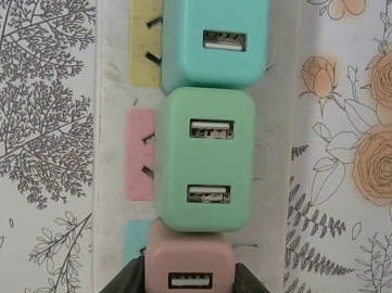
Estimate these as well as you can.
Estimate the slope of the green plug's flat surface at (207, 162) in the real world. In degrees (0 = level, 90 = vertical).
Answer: 5°
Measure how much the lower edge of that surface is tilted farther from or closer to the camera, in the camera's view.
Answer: farther by 3°
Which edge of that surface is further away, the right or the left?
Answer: right
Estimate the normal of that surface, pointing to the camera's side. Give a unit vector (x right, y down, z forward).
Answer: x=0.12, y=0.01, z=-0.99
